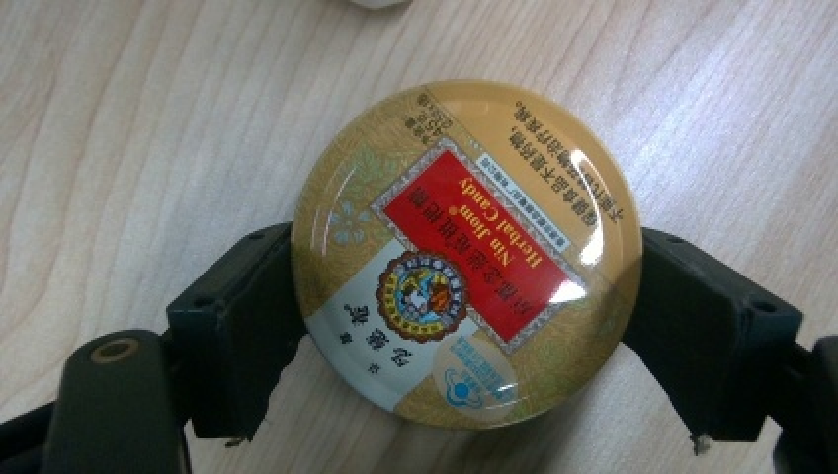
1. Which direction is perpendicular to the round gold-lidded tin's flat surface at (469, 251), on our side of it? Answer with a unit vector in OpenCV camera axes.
[-0.02, 0.00, -1.00]
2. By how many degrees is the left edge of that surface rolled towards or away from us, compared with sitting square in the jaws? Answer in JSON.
{"direction": "away", "degrees": 1}
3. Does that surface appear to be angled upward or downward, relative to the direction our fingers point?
up
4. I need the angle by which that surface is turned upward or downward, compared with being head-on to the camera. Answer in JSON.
{"direction": "down", "degrees": 2}
